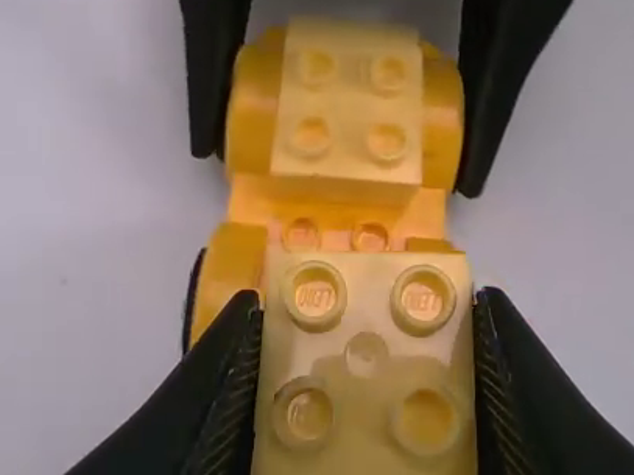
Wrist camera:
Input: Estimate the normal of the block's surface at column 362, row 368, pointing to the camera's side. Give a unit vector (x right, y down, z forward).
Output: [-0.06, -0.27, -0.96]
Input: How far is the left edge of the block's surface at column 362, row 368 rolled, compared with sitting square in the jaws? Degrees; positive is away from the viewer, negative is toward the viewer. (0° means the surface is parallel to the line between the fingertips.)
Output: 0
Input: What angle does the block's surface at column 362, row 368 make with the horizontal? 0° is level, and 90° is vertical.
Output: 4 degrees
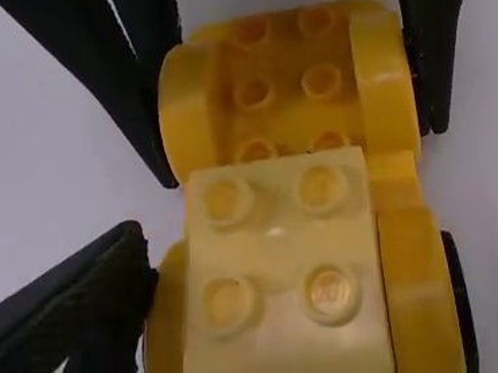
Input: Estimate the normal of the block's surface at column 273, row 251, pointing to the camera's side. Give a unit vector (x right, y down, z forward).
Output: [-0.25, -0.30, -0.92]
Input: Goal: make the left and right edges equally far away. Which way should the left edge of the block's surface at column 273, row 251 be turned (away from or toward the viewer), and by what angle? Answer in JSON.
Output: {"turn": "toward", "degrees": 12}
